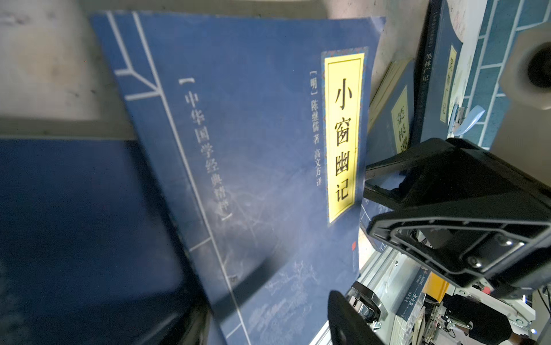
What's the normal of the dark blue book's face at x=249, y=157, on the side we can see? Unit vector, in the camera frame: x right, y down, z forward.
[0.64, 0.17, -0.75]
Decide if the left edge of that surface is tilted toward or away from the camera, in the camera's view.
Toward.
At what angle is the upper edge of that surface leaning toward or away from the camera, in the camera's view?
Toward by 8°.
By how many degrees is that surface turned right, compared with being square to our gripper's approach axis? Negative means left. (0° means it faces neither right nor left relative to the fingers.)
37
